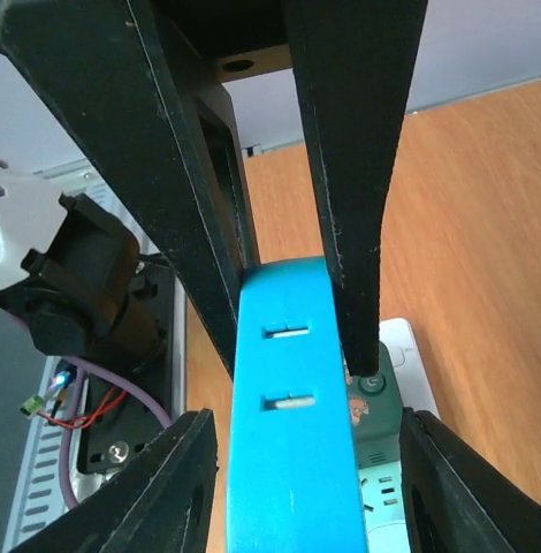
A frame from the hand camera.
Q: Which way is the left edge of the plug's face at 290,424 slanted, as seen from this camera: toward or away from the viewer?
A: Away from the viewer.
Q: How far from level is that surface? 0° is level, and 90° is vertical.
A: 11 deg.
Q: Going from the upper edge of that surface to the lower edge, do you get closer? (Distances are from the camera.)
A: Yes.
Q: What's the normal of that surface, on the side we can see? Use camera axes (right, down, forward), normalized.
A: [-0.17, -0.73, -0.66]
